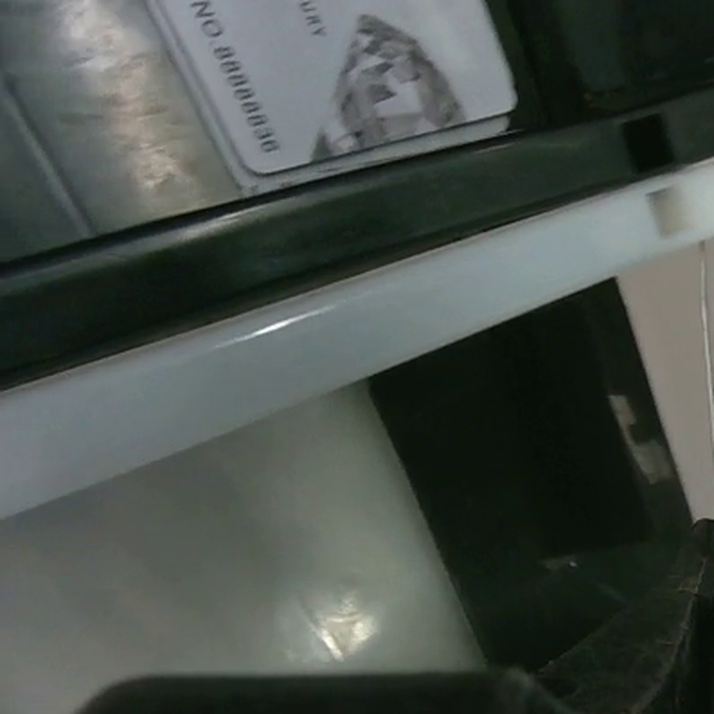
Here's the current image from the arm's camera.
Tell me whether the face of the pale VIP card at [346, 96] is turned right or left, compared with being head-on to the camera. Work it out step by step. Normal (right, down, forward): [0.17, 0.06, -0.98]
Result: Right.
